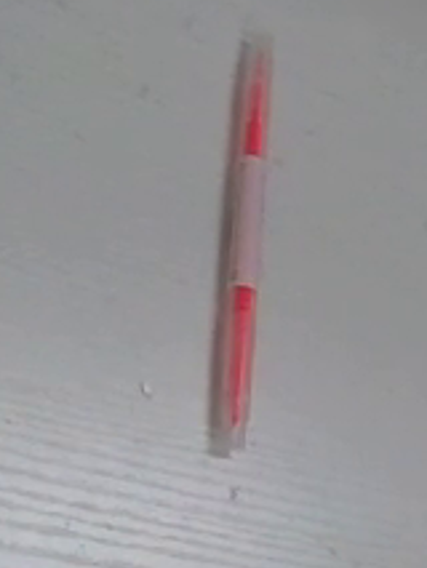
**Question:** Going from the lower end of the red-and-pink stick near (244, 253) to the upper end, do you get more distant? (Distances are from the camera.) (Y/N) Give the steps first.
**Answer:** Ends: upper (257, 37); lower (232, 449)
Axis, lower to upper (right, down, forward): x=0.07, y=-0.87, z=0.48
Result: Y

